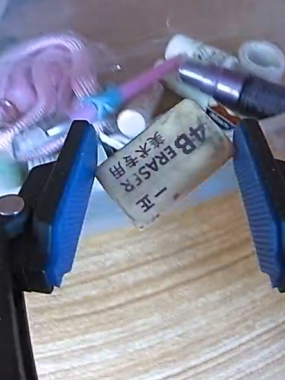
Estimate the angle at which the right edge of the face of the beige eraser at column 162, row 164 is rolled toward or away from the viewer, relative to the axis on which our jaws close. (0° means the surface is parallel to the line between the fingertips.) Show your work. Normal (right, down, forward): x=-0.08, y=-0.13, z=-0.99
Line between the fingertips: x=1.00, y=0.01, z=-0.04
Result: Toward the viewer by 2 degrees.
